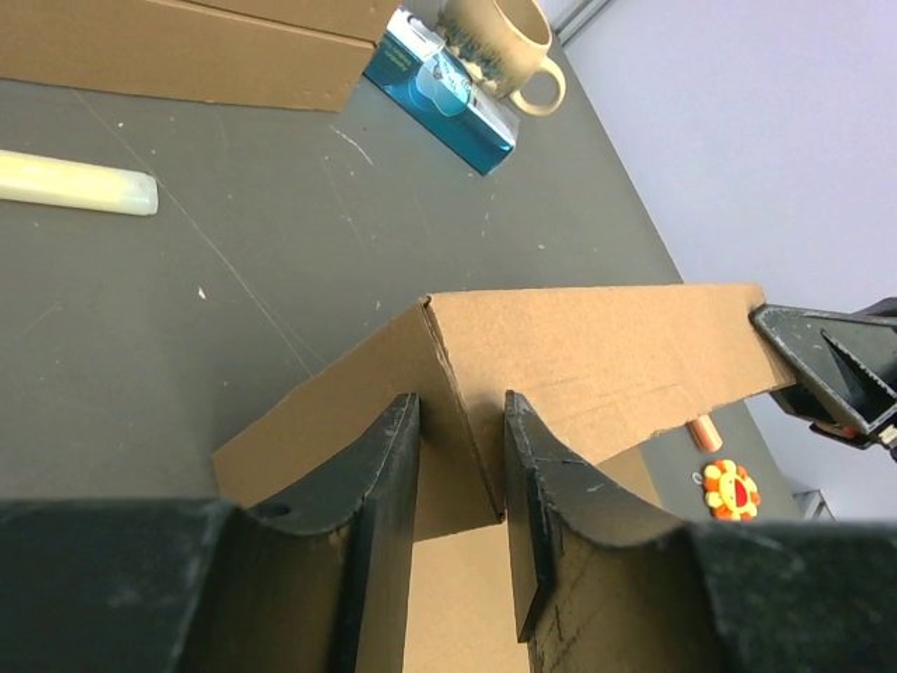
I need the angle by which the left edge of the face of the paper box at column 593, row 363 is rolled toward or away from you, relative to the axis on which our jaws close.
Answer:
39 deg toward me
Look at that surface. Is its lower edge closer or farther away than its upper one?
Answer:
closer
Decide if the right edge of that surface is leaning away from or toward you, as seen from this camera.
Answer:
away from me
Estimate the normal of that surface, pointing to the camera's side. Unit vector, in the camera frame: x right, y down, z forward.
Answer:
x=0.61, y=-0.36, z=-0.70
